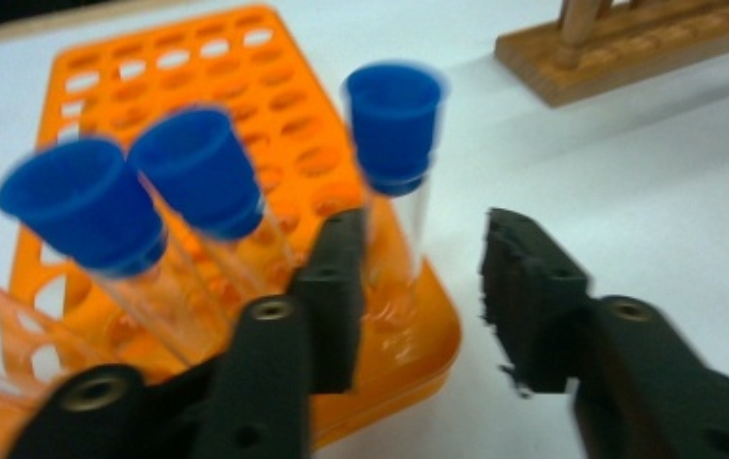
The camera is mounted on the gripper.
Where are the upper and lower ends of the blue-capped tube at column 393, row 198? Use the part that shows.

column 392, row 63 and column 395, row 328

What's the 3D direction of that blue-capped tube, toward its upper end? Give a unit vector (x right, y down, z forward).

[-0.06, -0.58, -0.81]

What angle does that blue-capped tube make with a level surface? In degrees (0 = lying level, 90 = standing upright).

86°.

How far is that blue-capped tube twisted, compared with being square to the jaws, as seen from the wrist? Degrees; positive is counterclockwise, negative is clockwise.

1

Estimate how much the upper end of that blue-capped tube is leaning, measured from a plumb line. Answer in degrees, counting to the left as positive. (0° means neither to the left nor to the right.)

-2

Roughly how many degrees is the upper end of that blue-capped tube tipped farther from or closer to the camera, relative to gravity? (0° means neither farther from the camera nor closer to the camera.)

Closer by 3°.

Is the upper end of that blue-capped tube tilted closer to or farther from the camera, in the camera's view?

Closer.

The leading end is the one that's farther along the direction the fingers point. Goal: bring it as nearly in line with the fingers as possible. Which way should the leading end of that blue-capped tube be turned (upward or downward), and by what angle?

Turn it up by 53°.

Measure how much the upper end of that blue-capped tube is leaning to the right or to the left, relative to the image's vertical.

Left by 1°.

